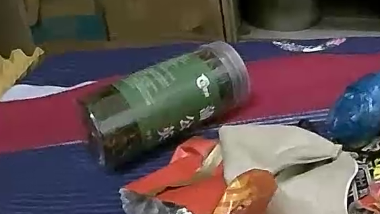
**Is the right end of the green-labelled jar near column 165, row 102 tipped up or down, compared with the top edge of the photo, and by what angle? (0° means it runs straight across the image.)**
27° up.

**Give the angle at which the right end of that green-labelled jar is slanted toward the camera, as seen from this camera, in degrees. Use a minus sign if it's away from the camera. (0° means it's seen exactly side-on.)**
-25

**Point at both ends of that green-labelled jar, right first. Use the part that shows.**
column 244, row 63 and column 88, row 143

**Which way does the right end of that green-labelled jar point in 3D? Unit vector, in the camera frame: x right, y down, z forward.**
(0.79, -0.42, 0.44)

